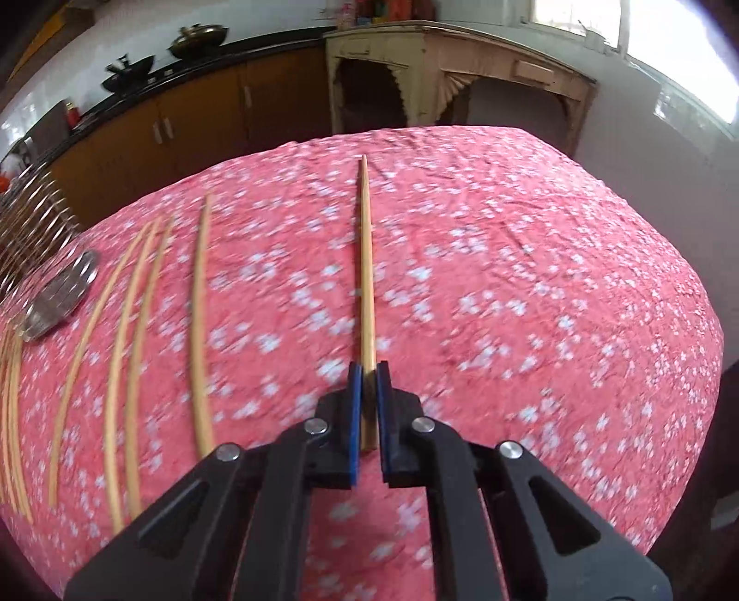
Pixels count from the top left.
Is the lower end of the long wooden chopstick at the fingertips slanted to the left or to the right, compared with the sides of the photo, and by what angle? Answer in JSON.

{"direction": "right", "degrees": 1}

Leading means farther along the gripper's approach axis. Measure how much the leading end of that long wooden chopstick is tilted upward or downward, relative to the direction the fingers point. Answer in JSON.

{"direction": "up", "degrees": 37}

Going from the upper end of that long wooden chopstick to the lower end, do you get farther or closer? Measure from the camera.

Closer

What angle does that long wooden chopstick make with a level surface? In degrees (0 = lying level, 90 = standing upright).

0 degrees

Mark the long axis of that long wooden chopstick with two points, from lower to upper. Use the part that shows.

(370, 450) and (364, 155)

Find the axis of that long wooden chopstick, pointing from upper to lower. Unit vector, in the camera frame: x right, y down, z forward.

(0.02, 0.79, -0.62)

